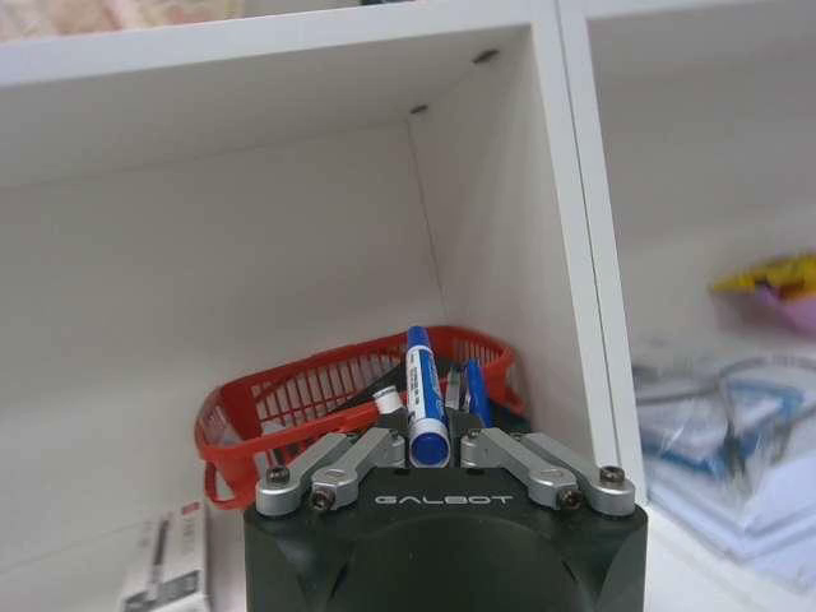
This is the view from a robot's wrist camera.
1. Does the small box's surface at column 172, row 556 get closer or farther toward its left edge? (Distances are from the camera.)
farther
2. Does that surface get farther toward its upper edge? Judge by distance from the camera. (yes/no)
yes
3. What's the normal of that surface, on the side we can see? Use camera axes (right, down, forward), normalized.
[-0.20, -0.96, -0.19]
